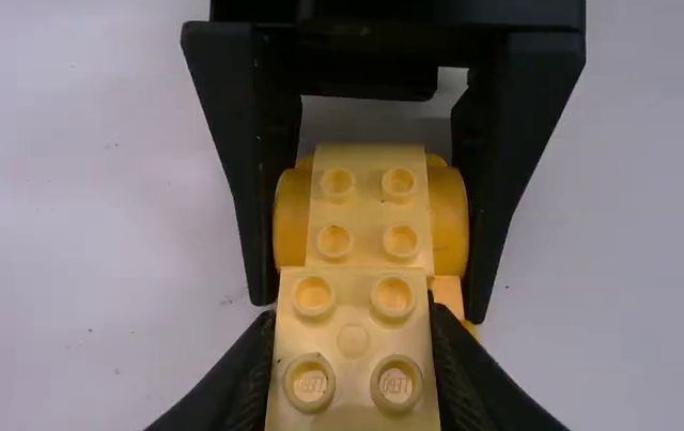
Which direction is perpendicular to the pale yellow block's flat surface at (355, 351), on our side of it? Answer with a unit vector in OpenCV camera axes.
(-0.02, -0.55, -0.84)
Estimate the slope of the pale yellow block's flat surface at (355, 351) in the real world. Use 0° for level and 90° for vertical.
8°.
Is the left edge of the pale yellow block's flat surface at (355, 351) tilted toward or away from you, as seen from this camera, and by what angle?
0°.
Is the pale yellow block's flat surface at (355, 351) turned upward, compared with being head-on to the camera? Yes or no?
Yes.
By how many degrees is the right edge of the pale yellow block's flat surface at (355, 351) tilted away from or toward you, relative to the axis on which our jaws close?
0°.
